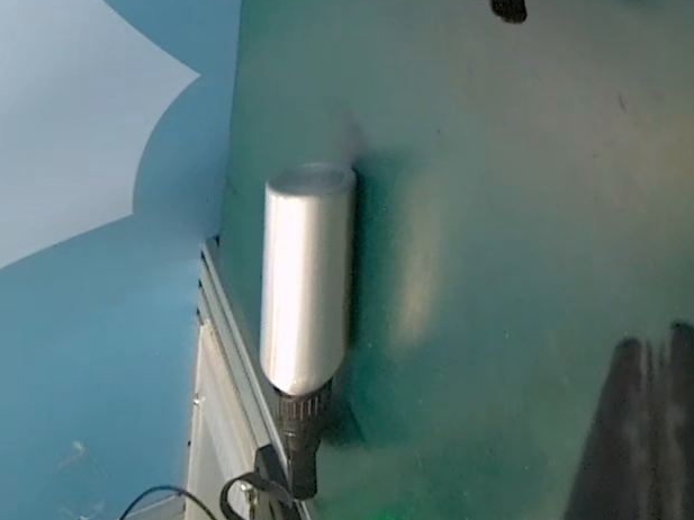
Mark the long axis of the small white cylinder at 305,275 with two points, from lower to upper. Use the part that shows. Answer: 301,395 and 308,165
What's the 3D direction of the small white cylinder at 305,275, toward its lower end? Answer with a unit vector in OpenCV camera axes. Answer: (0.02, 0.87, 0.49)
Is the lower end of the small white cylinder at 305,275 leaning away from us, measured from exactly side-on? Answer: yes
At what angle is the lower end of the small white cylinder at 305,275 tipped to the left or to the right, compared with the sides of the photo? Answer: left by 2 degrees
